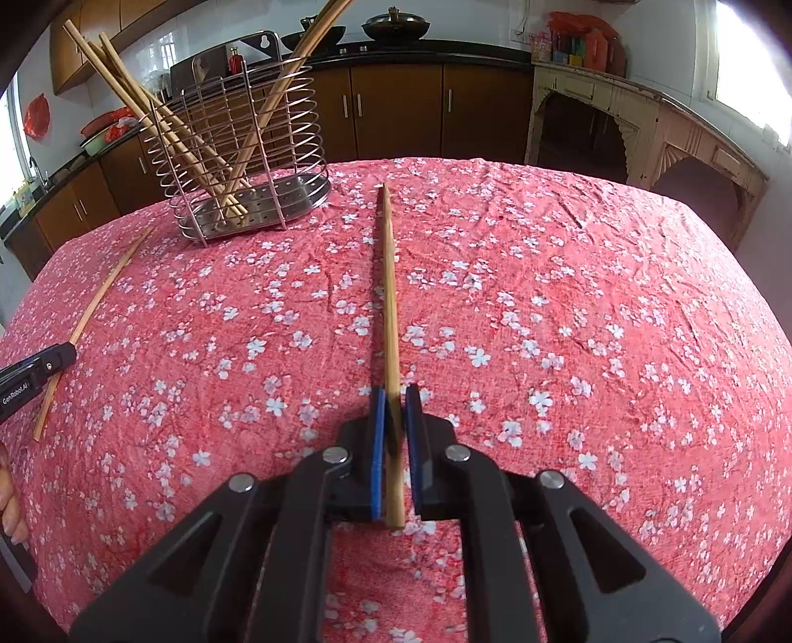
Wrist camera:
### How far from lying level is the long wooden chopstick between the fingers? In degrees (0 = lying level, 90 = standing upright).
1°.

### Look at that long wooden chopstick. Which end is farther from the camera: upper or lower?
Upper.

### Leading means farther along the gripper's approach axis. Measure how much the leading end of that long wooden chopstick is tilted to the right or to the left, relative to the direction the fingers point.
Left by 2°.

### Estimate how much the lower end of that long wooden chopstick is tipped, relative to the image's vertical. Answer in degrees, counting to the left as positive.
-2

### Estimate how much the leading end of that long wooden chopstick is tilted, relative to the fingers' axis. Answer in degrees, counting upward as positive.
34

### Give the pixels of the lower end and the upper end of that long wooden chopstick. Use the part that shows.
column 398, row 528 and column 387, row 184

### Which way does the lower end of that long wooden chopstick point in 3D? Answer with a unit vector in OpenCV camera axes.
x=0.03, y=0.75, z=-0.66

